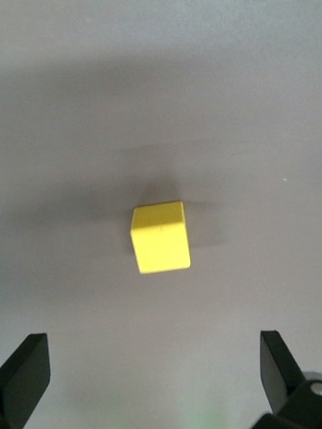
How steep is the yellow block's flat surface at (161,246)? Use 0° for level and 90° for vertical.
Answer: 3 degrees
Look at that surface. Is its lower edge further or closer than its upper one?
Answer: further
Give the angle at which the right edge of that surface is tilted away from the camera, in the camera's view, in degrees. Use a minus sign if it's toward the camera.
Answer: -5
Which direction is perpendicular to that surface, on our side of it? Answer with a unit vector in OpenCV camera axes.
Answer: [-0.08, 0.43, -0.90]
